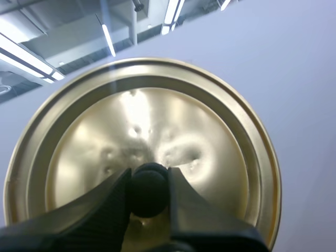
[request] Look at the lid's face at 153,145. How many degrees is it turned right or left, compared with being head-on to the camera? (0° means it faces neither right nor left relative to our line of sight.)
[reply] Left by 4°
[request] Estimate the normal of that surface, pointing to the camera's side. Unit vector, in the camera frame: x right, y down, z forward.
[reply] [0.01, -0.15, -0.99]
